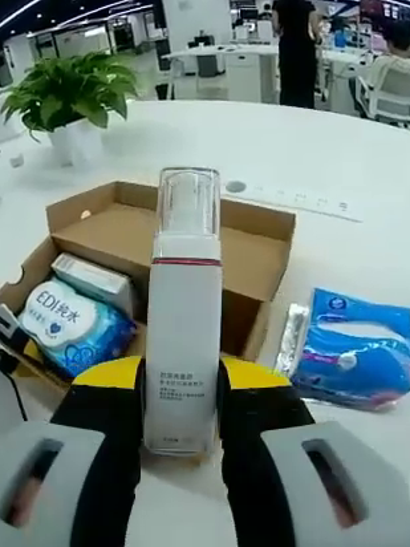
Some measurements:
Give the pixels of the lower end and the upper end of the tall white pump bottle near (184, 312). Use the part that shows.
(181, 455) and (184, 167)
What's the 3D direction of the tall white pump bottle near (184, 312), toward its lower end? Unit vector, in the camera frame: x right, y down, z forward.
[0.01, 0.99, -0.13]
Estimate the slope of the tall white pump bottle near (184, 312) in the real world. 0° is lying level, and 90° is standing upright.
32°.
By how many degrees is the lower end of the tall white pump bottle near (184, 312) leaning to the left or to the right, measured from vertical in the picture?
1° to the left.
